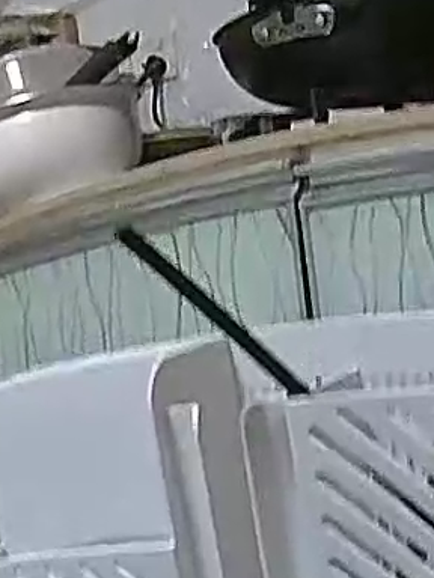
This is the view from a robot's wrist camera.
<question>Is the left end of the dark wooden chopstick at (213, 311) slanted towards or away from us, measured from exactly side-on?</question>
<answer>towards</answer>
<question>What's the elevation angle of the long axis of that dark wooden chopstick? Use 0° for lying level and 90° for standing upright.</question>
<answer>52°</answer>
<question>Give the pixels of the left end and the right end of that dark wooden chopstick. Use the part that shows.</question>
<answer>(119, 230) and (305, 395)</answer>
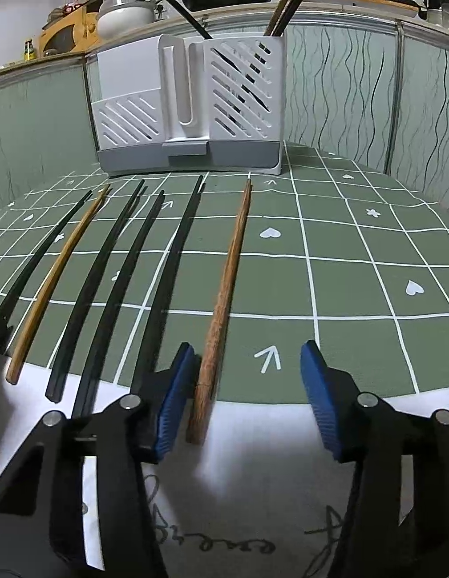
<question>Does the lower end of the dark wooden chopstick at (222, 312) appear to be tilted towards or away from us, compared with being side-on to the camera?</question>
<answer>towards</answer>
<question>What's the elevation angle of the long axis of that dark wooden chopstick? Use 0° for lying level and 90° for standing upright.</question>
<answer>2°</answer>
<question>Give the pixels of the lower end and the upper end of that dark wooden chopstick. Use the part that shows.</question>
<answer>(196, 445) and (250, 179)</answer>
